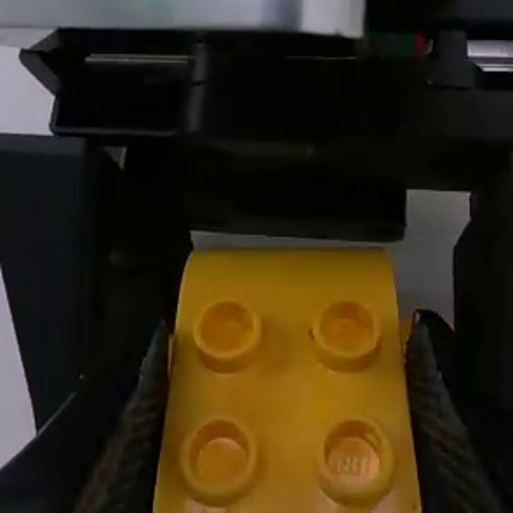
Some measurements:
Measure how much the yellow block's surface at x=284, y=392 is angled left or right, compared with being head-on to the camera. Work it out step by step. Normal (right, down, forward): (-0.06, -0.47, -0.88)
Result: 2 degrees left
